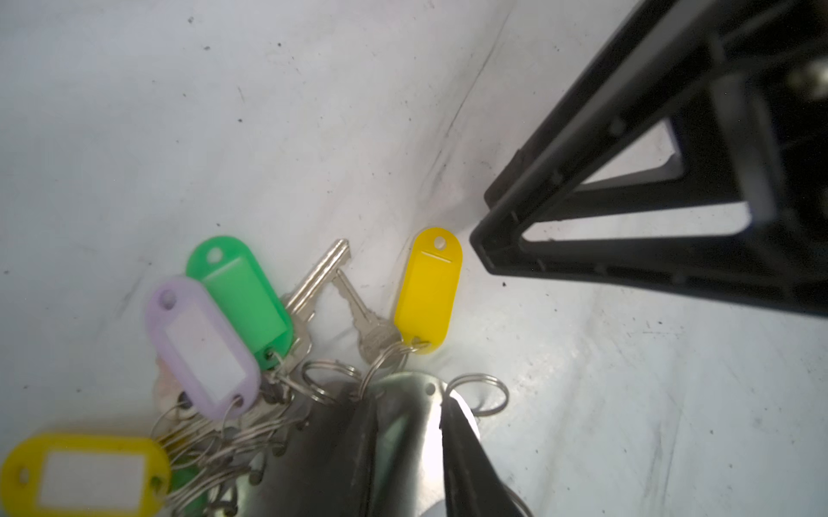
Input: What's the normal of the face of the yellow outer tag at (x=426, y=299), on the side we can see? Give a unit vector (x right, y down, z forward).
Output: (0.24, -0.21, -0.95)
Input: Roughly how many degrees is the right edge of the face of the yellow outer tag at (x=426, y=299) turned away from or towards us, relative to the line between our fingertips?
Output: 12° away from us.
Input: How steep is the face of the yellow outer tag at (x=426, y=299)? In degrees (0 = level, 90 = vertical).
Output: 2°.
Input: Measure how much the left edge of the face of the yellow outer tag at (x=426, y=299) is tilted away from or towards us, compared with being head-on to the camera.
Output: 16° towards us.
